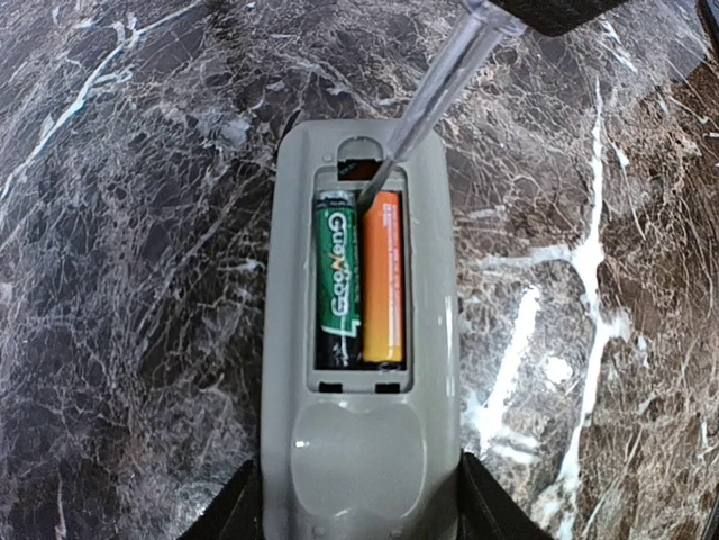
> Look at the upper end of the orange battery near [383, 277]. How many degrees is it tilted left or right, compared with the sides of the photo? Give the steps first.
Ends: upper [383, 191]; lower [383, 363]
Result: 0 deg
